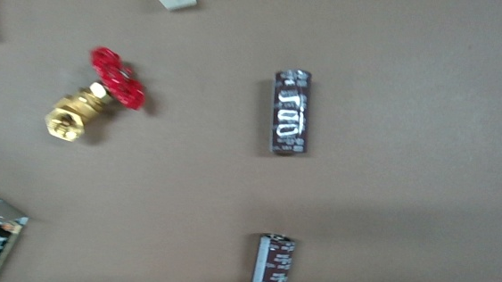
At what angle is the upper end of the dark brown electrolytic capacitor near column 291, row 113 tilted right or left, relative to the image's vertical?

right by 4°

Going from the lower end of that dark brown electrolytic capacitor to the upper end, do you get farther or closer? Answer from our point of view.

farther

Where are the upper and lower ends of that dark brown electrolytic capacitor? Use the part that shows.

column 294, row 70 and column 288, row 154

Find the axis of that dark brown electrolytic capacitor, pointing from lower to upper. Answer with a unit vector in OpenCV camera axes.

[0.06, -1.00, 0.07]

